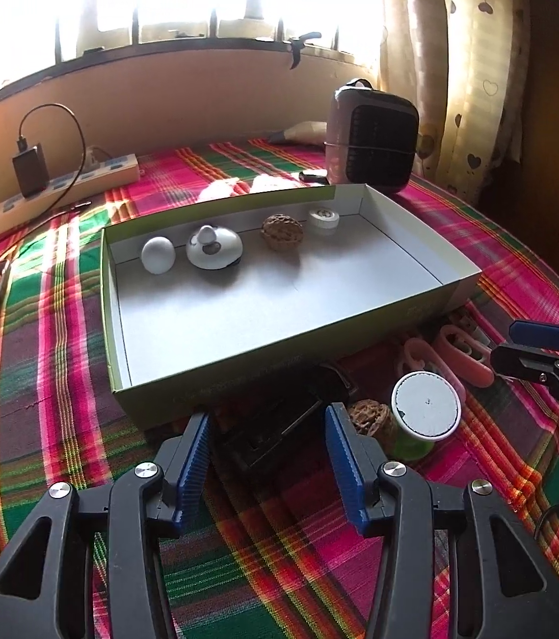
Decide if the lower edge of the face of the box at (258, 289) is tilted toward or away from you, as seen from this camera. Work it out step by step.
Normal (right, down, forward): x=0.08, y=-0.68, z=-0.73
Result: toward me

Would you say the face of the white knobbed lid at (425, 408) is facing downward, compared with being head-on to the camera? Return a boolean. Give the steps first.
Normal (right, down, forward): x=0.06, y=-0.68, z=-0.73
Result: false

